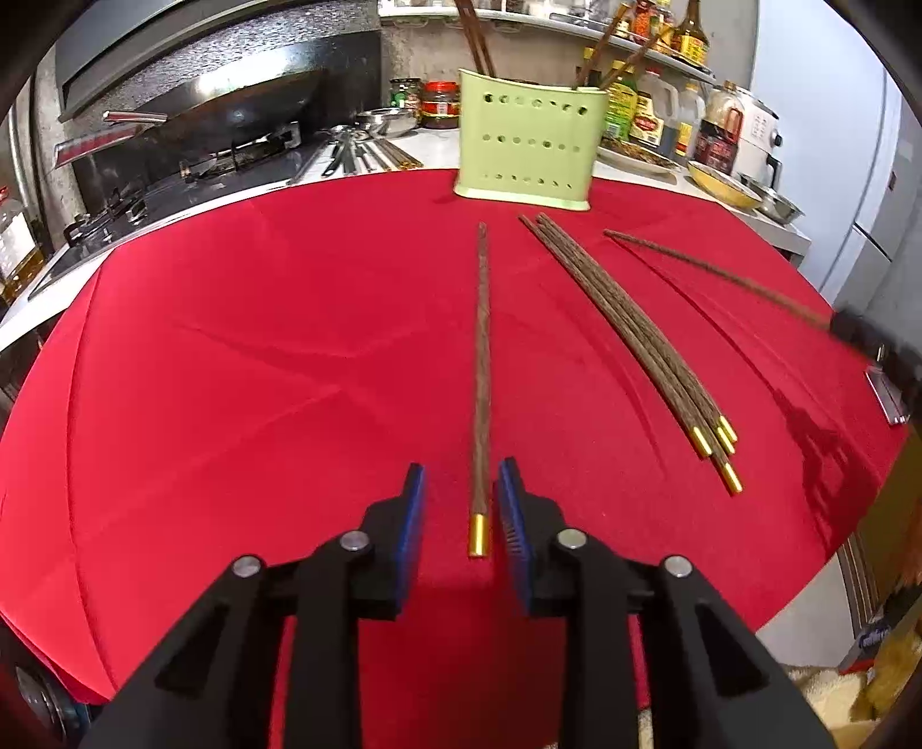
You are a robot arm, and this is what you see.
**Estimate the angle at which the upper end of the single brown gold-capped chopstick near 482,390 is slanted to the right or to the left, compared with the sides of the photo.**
Right by 1°

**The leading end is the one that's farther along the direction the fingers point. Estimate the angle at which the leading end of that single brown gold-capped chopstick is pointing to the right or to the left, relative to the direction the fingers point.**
Right by 4°

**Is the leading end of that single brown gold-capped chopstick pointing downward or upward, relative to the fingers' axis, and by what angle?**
Up by 36°

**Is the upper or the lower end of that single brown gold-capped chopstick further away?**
Upper

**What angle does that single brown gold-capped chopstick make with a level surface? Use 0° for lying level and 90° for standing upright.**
0°

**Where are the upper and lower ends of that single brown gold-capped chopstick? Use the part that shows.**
482,222 and 478,558

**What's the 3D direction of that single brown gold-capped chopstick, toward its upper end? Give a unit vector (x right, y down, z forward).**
(0.05, -0.76, 0.65)

